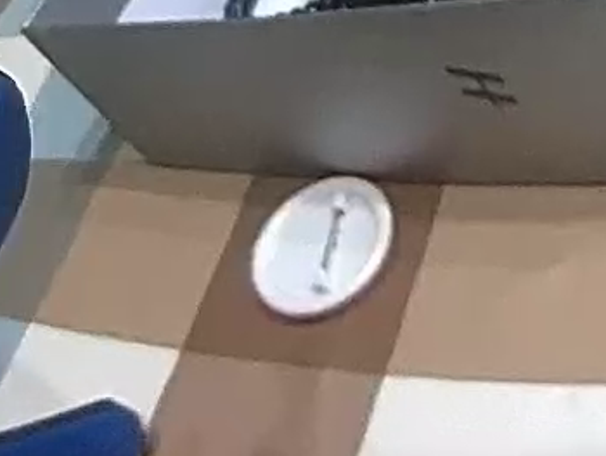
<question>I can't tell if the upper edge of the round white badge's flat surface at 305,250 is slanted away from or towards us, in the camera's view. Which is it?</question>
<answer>away from us</answer>
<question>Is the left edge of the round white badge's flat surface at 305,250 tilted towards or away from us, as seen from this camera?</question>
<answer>away from us</answer>
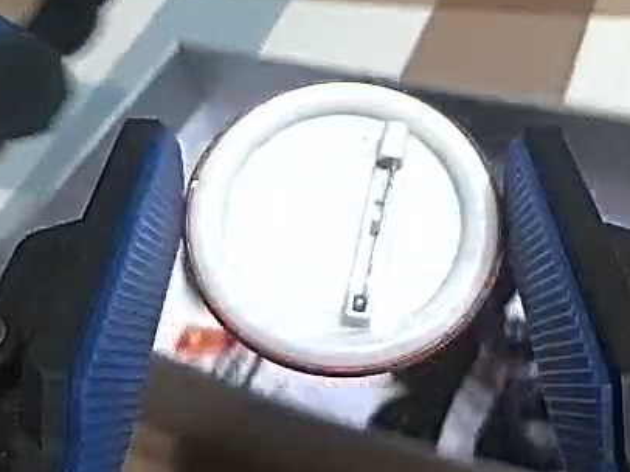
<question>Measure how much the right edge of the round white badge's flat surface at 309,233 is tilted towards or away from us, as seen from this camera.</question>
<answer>towards us by 2 deg</answer>
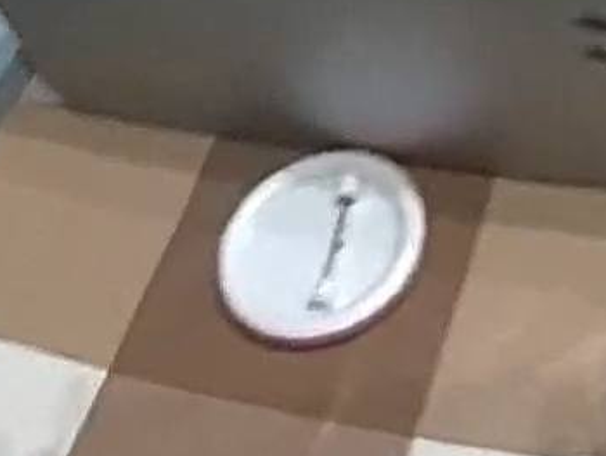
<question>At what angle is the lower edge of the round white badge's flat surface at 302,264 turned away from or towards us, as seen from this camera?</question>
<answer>towards us by 33 deg</answer>
